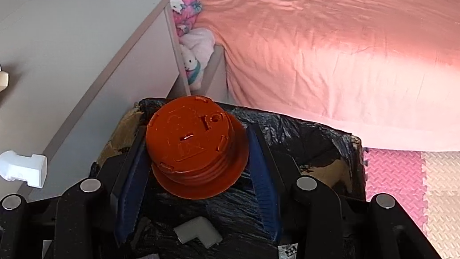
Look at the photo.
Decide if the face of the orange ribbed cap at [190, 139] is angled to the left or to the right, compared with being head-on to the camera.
Left
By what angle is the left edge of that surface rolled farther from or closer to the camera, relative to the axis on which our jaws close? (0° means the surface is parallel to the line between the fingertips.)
Farther by 13°
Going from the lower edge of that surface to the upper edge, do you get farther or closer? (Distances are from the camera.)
Farther
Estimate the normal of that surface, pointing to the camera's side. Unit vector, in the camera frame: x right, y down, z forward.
[-0.13, -0.43, -0.89]
